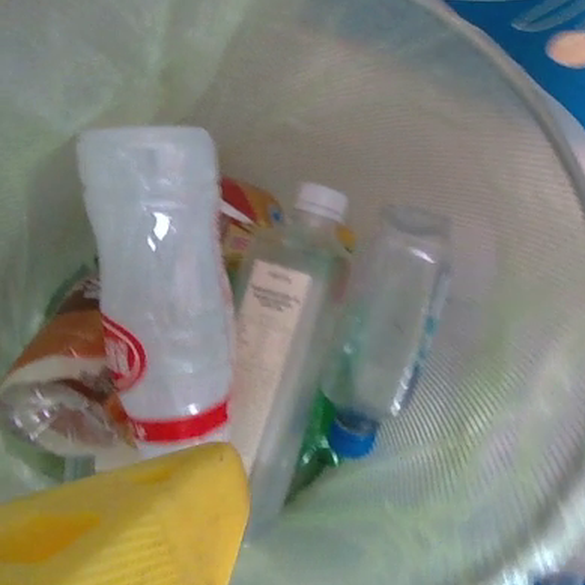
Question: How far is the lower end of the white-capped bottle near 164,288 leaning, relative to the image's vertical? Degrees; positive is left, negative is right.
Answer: -8

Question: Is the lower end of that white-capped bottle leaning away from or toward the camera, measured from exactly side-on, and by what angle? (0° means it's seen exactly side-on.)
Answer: 2 deg away

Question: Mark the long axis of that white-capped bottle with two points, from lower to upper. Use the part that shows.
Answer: 187,449 and 142,127

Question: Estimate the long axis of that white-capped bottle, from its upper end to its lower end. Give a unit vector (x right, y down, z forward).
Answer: x=0.13, y=0.99, z=0.07

